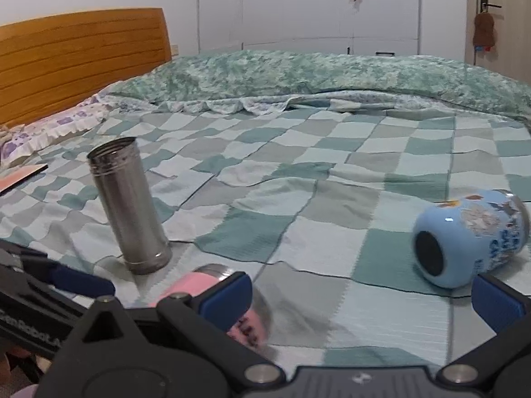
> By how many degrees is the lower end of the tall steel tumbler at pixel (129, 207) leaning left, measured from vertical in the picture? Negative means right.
-22
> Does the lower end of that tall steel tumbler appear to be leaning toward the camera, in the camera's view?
nope
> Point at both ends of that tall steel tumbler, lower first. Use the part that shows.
(158, 270) and (107, 142)
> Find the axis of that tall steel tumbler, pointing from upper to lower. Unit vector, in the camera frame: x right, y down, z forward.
x=0.20, y=0.87, z=0.45
